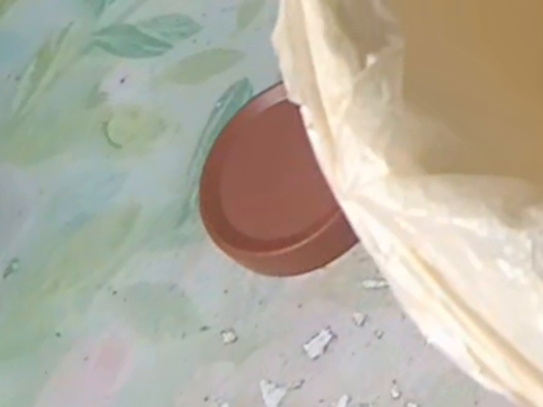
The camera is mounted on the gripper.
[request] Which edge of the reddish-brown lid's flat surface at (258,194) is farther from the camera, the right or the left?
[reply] the left edge
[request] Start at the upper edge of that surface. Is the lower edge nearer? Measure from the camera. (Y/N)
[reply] Y
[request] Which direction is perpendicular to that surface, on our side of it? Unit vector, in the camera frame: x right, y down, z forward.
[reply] (-0.53, -0.33, -0.78)
